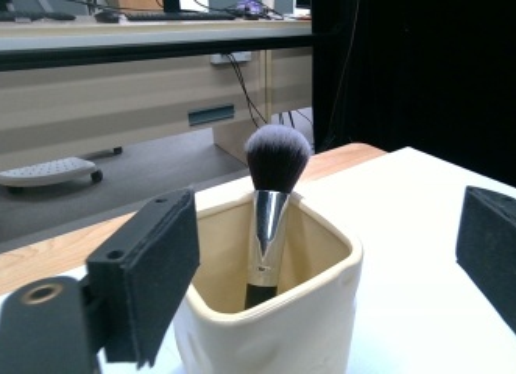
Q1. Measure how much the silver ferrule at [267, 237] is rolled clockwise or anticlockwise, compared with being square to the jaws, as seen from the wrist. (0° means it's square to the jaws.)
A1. 7 degrees clockwise

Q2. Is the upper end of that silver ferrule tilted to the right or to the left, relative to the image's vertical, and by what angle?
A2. 7 degrees to the right

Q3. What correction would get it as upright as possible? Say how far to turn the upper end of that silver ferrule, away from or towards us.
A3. turn it 29 degrees towards us

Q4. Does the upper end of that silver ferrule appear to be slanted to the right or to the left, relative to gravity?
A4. to the right

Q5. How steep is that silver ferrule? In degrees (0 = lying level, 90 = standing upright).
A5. 59 degrees

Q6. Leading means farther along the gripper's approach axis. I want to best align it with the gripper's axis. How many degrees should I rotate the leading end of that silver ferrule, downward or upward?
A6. turn it 72 degrees downward

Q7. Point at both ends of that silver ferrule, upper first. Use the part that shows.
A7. [272, 191] and [261, 285]

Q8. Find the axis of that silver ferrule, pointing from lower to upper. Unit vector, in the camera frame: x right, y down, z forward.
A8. x=0.12, y=-0.99, z=0.00

